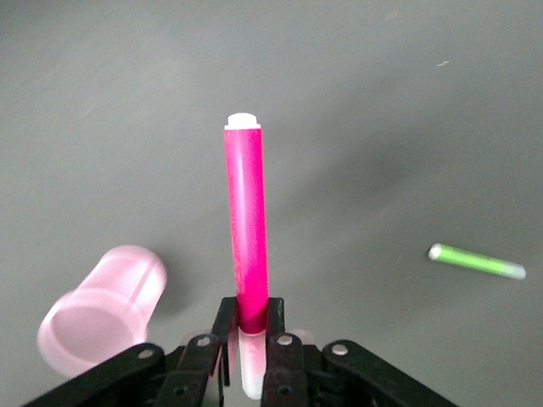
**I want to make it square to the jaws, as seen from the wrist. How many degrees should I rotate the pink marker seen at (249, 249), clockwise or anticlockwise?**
0 deg

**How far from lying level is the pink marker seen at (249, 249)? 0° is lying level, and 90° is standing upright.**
4 deg

